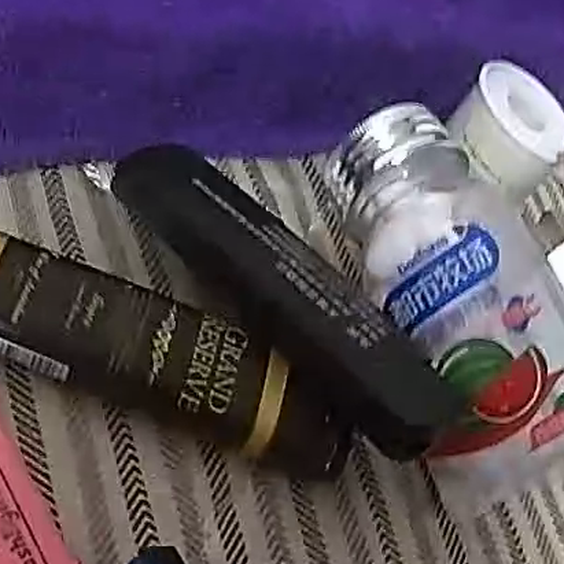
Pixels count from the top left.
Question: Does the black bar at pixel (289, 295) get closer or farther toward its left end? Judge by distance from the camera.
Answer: Farther

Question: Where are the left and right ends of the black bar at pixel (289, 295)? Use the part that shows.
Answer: (126, 151) and (441, 448)

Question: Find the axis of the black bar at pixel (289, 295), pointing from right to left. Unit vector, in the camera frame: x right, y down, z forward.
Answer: (-0.71, -0.63, 0.31)

